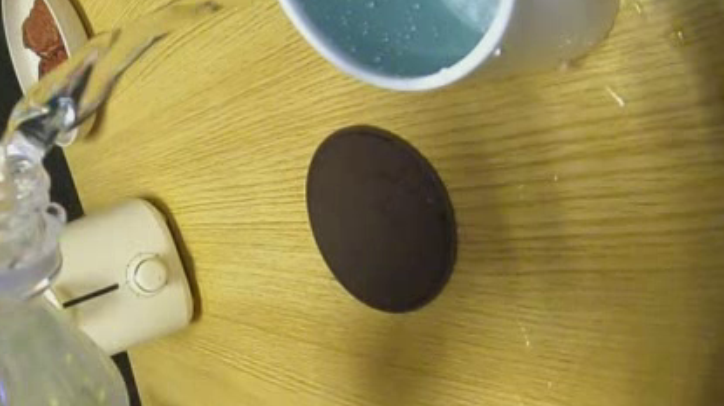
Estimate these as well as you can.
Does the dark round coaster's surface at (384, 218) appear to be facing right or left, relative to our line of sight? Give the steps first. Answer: Normal (right, down, forward): (-0.63, 0.20, -0.75)
Result: Left.
